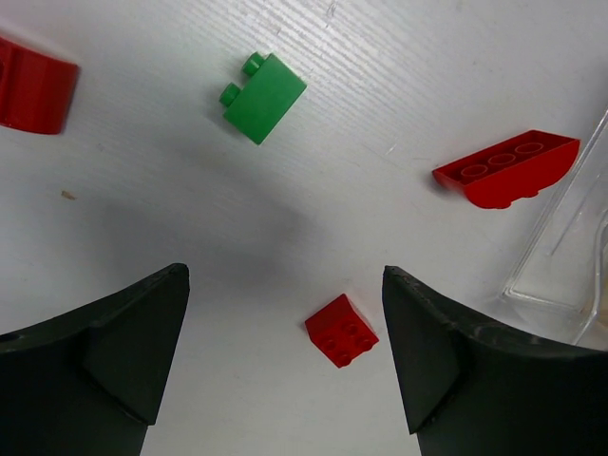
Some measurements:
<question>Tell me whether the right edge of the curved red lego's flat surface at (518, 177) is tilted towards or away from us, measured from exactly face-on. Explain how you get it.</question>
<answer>Normal (right, down, forward): x=0.17, y=0.39, z=-0.91
Result: away from us</answer>
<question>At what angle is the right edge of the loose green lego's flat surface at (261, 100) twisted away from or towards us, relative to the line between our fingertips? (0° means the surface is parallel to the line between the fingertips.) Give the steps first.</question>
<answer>Normal (right, down, forward): x=0.14, y=0.38, z=-0.92
Line between the fingertips: x=1.00, y=0.00, z=0.01
Result: 7 deg away from us</answer>
